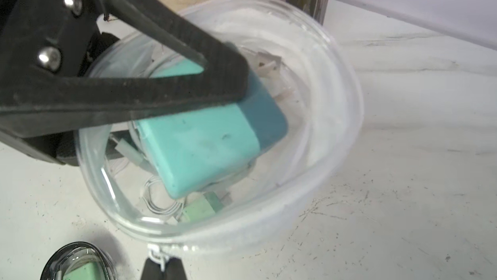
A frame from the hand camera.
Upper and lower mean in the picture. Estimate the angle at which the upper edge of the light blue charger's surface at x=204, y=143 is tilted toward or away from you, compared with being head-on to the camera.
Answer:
10 degrees away from me
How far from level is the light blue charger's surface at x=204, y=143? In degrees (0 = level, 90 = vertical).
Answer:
18 degrees
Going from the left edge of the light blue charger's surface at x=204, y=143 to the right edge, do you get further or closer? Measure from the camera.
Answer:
further
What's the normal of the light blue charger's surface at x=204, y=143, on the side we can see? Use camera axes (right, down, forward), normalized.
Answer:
(0.29, -0.18, -0.94)
